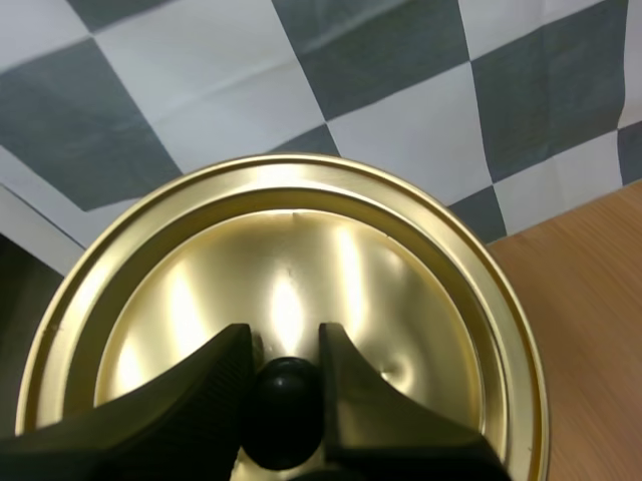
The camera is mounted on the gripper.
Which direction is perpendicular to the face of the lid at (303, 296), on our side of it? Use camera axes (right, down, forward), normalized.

[-0.01, -0.20, -0.98]

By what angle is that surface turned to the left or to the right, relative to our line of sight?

3 degrees left

